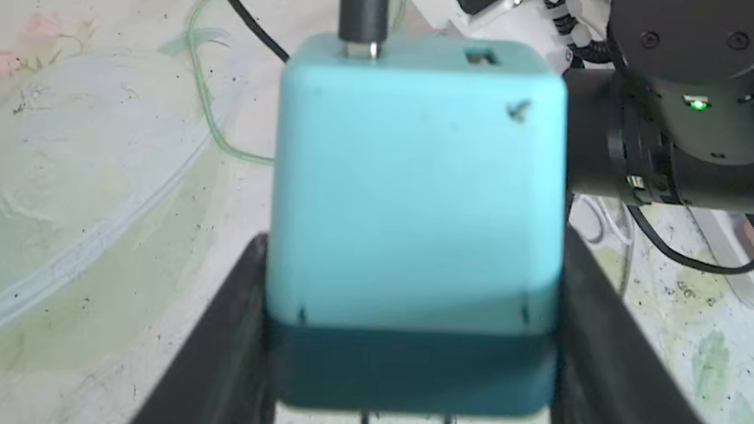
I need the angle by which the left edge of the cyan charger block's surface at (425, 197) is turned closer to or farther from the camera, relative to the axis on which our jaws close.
farther from the camera by 1°
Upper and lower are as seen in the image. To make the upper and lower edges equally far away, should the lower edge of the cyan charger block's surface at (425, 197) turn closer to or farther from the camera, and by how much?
turn it closer to the camera by 23°
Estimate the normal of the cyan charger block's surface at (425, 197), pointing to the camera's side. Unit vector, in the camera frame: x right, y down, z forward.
[-0.07, 0.40, -0.91]
